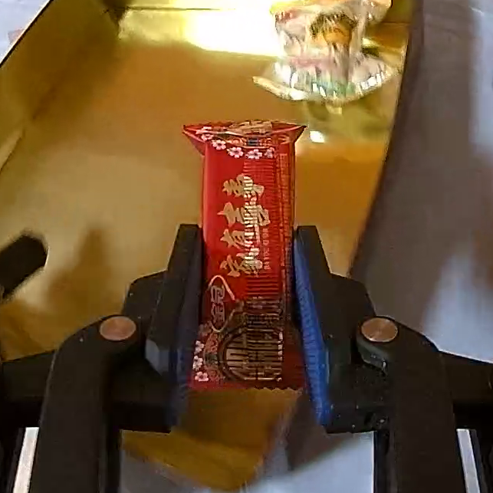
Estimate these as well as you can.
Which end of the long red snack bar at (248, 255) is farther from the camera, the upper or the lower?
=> upper
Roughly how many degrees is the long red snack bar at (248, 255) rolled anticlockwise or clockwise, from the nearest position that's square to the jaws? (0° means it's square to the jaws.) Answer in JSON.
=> {"direction": "clockwise", "degrees": 2}
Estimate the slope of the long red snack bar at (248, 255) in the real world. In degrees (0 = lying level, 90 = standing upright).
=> 8 deg
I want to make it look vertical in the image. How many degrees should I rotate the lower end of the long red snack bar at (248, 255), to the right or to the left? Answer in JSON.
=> {"turn": "right", "degrees": 2}
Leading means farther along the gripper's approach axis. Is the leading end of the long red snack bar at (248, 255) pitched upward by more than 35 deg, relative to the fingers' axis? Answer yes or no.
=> yes
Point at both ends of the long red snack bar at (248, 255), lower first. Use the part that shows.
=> (244, 390) and (251, 119)
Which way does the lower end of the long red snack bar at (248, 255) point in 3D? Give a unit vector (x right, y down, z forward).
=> (-0.03, 0.98, -0.21)
